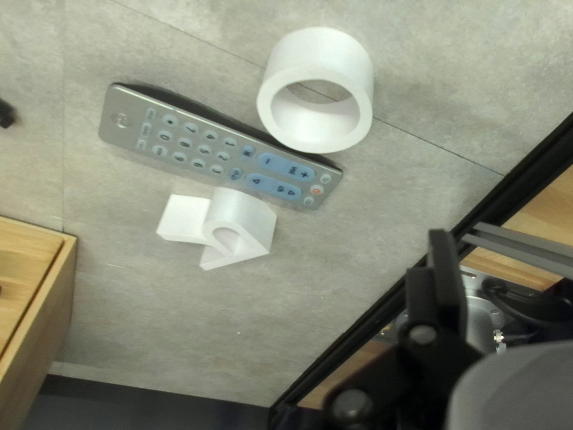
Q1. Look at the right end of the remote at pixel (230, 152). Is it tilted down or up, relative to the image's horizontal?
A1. Down

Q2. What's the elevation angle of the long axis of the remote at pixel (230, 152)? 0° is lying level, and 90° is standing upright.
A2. 3 degrees

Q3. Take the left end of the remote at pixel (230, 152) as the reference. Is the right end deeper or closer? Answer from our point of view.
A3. Deeper

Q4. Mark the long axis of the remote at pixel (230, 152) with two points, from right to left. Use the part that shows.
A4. (335, 194) and (103, 101)

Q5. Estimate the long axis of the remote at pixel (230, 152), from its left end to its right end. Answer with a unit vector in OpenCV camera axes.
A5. [0.91, 0.33, 0.27]

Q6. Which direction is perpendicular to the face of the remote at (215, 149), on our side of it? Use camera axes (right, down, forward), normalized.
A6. [-0.06, 0.75, -0.66]

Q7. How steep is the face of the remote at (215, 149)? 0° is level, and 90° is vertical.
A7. 5 degrees

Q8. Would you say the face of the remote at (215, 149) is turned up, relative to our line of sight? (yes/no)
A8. No

